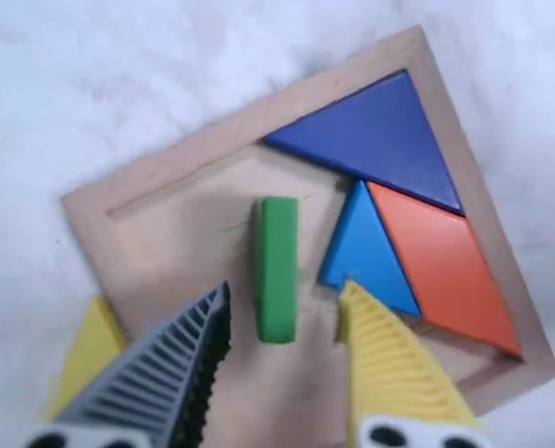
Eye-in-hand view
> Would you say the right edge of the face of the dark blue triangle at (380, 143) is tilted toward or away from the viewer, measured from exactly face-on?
Away.
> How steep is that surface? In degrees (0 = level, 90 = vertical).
1°.
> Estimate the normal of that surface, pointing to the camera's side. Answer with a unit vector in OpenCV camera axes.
(0.11, 0.04, -0.99)
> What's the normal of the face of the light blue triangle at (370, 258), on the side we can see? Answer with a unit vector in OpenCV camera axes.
(0.08, 0.06, -0.99)
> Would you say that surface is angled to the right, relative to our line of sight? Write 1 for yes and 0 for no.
1
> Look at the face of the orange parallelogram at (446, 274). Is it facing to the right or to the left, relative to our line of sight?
Right.
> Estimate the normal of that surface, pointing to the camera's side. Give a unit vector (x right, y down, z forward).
(0.13, 0.06, -0.99)
